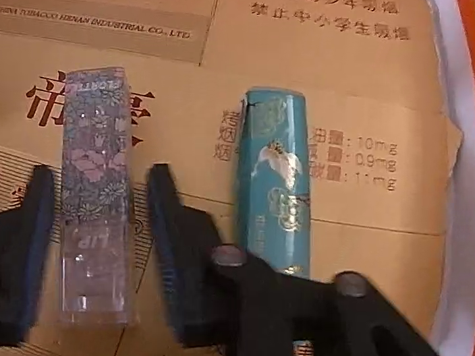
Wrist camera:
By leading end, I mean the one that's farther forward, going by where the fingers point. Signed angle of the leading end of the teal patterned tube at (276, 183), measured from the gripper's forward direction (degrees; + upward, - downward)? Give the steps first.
Ends: upper (272, 87); lower (273, 279)
Axis, lower to upper (right, down, forward): x=0.00, y=-0.97, z=0.26
Fingers: x=-0.29, y=-0.49, z=0.82
Result: 46

